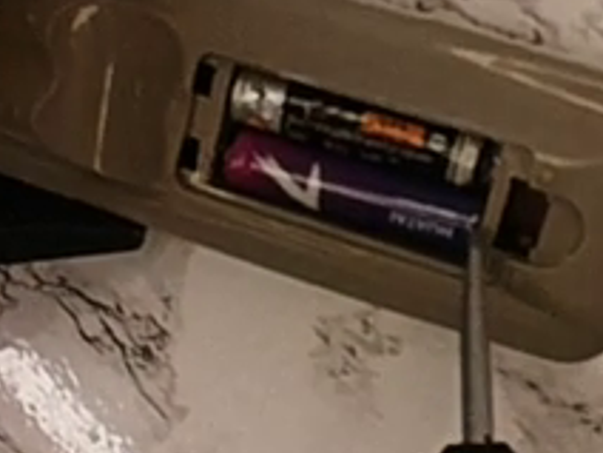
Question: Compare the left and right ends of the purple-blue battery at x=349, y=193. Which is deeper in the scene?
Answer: The left end

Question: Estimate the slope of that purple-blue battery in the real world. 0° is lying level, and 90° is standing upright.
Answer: 4 degrees

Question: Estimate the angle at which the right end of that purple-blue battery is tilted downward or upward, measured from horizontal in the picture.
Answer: 16 degrees downward

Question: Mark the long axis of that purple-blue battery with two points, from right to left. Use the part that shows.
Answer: x=476, y=230 and x=223, y=156

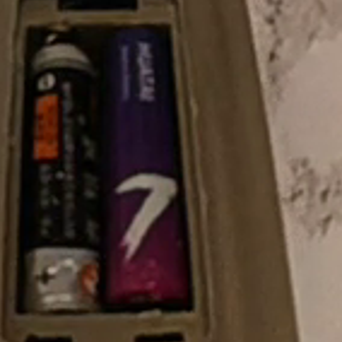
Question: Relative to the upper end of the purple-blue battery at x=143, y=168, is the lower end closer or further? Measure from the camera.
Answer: Closer

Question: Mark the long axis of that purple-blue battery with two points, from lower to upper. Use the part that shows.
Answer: x=147, y=308 and x=138, y=28

